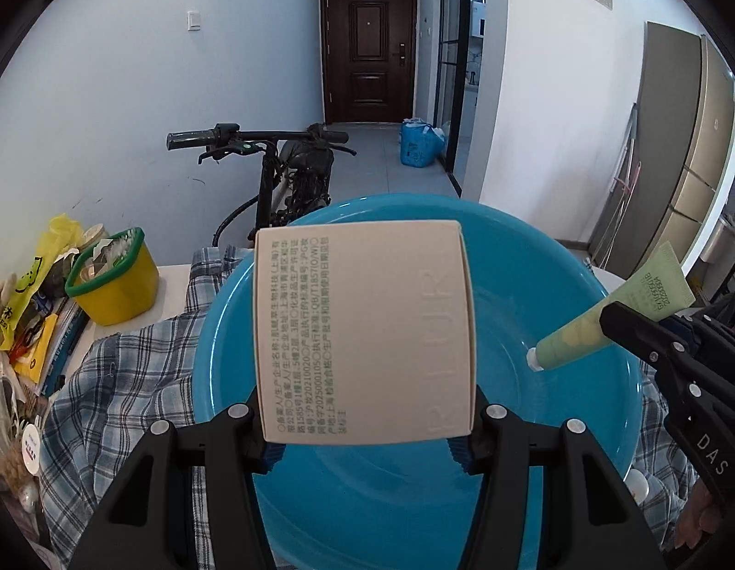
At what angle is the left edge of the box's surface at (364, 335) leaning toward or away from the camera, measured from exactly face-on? 1 degree toward the camera.
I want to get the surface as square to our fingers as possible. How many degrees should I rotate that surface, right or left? Turn it 1 degree left.
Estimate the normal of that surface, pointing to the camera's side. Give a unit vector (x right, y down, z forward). x=0.02, y=-0.13, z=-0.99
